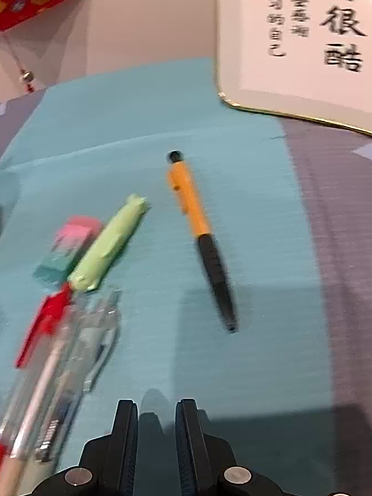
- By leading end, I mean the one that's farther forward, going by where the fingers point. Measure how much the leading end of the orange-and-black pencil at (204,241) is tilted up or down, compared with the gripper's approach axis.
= 45 deg up
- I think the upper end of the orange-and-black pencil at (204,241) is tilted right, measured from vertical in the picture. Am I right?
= Nope
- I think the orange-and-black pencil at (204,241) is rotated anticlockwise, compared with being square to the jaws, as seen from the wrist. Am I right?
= Yep
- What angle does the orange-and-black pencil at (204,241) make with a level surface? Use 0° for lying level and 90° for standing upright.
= 0 deg
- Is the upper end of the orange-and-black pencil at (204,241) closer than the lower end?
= Nope
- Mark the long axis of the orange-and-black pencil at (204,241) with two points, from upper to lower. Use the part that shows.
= (170,151) and (234,332)
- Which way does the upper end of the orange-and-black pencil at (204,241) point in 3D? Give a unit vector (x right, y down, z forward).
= [-0.22, -0.73, 0.65]
